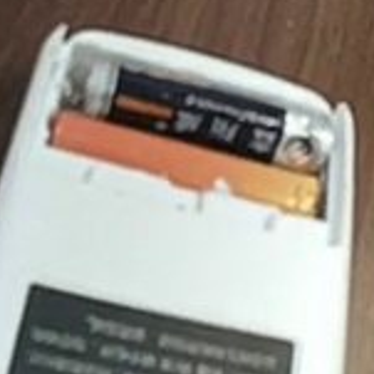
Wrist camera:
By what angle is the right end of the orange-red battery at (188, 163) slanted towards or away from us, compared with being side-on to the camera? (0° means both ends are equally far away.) away by 6 degrees
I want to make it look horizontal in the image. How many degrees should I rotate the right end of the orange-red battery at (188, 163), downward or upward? turn it up by 15 degrees
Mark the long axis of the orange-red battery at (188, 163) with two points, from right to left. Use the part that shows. (322, 199) and (53, 126)
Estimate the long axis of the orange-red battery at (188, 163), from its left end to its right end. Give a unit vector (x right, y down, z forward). x=0.96, y=0.26, z=0.11
